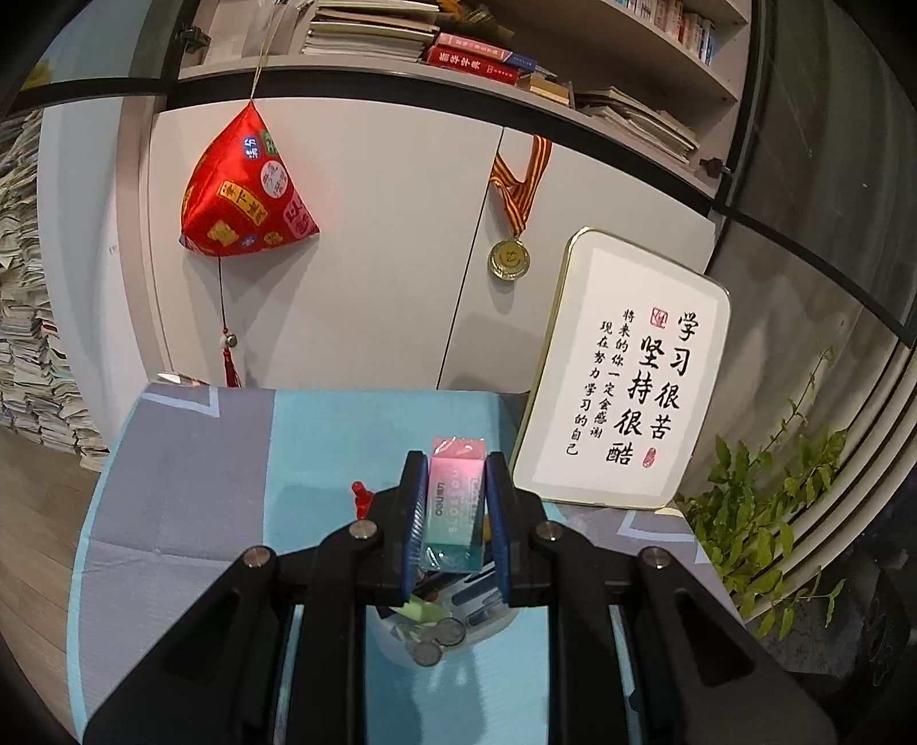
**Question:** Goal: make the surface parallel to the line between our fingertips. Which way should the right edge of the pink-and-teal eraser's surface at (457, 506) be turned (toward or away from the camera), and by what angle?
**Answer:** turn it away from the camera by 3 deg

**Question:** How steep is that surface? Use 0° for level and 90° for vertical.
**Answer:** 29 deg

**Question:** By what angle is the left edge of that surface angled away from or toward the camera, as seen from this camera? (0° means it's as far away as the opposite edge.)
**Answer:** away by 2 deg

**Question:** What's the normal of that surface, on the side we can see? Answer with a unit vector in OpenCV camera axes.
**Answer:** x=-0.04, y=-0.49, z=-0.87

